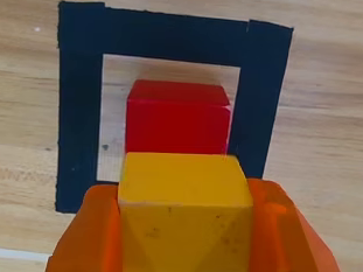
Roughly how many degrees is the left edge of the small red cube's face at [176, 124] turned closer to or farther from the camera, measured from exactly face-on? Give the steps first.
Normal (right, down, forward): [-0.02, 0.32, -0.95]
Result: farther by 2 degrees
